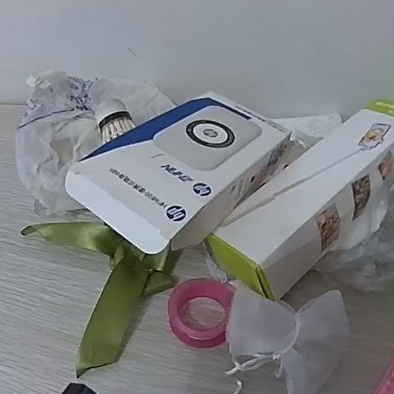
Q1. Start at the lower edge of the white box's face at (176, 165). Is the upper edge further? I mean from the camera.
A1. yes

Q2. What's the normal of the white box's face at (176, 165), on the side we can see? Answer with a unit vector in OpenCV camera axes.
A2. x=0.23, y=-0.71, z=-0.67

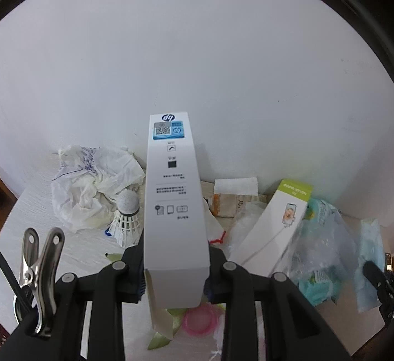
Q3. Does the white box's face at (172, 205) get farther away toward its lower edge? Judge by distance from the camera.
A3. no

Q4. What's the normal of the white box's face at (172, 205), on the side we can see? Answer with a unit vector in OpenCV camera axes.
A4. x=0.07, y=-0.54, z=-0.84

